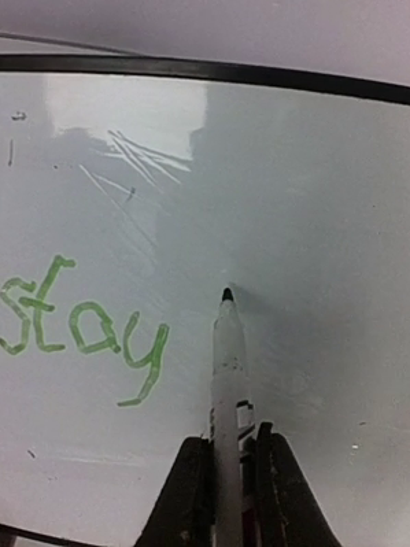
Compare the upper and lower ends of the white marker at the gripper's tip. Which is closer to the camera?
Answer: The lower end
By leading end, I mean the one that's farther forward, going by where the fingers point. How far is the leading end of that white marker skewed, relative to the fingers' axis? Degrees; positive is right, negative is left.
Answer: 1
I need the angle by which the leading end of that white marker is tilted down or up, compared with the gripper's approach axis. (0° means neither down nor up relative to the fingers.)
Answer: Down by 8°
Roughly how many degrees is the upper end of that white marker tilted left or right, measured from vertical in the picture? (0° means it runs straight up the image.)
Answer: Right by 1°
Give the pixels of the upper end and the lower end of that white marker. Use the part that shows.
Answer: (233, 290) and (228, 546)
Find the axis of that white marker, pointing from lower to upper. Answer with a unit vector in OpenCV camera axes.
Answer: x=0.06, y=-0.41, z=0.91
